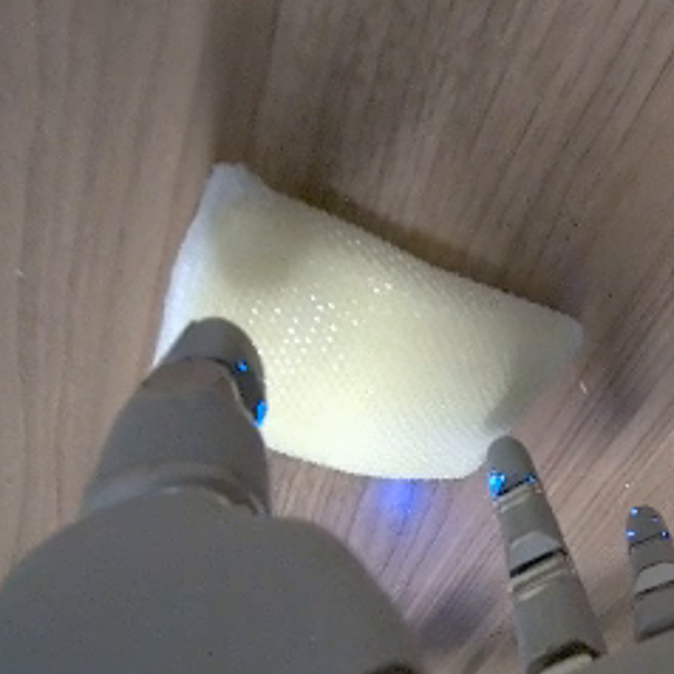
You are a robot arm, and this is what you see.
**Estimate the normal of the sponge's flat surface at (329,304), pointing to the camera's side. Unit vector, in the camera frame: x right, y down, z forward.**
x=-0.04, y=0.60, z=-0.80

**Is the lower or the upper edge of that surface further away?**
the lower edge

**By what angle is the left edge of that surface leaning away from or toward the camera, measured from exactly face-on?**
away from the camera by 4°

